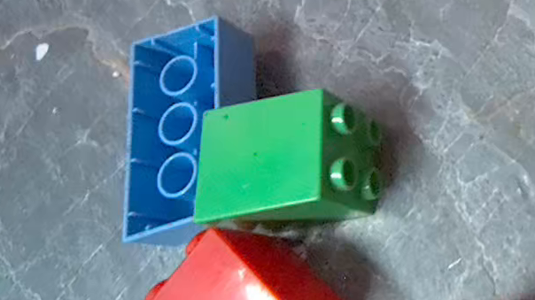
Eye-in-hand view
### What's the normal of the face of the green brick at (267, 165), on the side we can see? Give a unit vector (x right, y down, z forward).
(-0.58, -0.22, -0.78)

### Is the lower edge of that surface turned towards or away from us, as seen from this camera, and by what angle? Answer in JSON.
{"direction": "towards", "degrees": 15}

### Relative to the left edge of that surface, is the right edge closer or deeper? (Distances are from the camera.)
Closer

